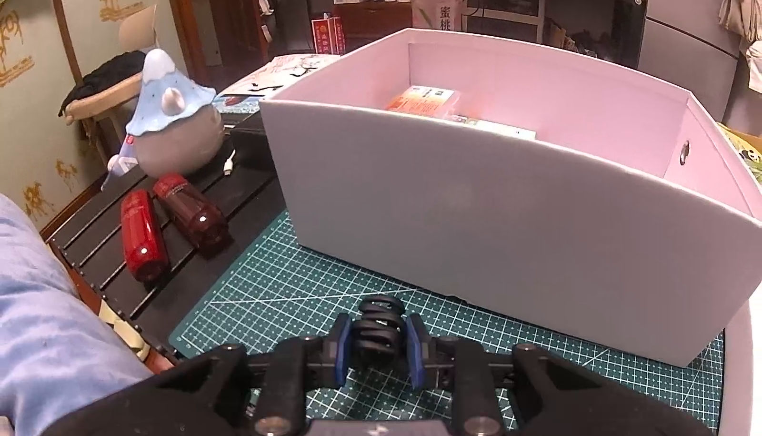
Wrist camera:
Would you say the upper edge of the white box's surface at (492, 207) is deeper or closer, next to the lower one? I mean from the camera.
Closer.
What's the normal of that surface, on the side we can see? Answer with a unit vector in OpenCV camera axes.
[-0.45, 0.59, -0.67]
